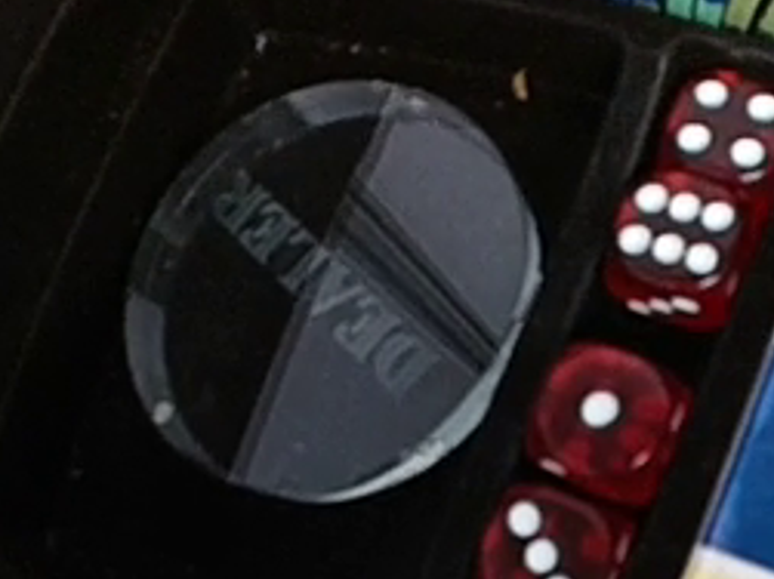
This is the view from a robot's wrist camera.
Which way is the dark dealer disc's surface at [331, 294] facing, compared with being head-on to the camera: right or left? Left
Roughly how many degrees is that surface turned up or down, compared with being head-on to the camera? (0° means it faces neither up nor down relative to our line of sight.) 20° up
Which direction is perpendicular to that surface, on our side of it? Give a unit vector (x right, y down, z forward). (-0.35, -0.32, -0.88)
